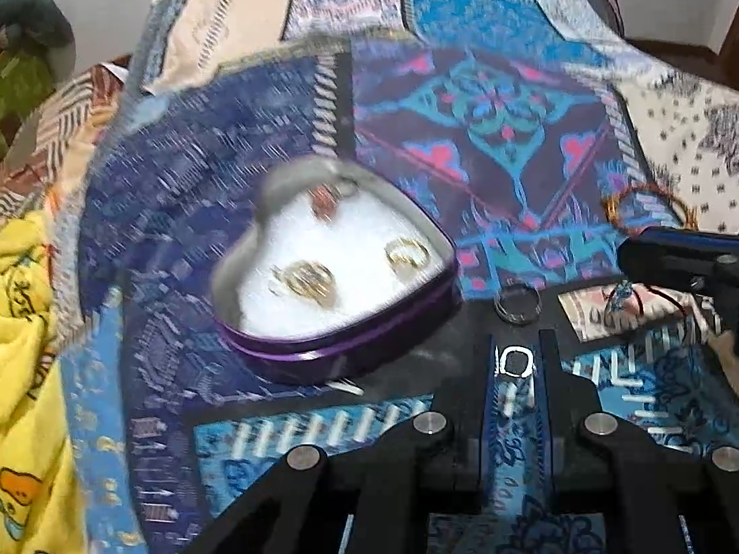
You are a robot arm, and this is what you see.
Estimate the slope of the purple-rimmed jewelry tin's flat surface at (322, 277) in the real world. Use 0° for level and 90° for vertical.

3°

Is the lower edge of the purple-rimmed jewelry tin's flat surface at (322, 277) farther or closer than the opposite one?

closer

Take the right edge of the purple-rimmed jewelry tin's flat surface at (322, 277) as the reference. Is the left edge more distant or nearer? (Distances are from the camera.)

more distant

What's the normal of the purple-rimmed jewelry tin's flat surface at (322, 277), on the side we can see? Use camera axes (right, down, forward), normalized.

[-0.11, -0.61, -0.79]

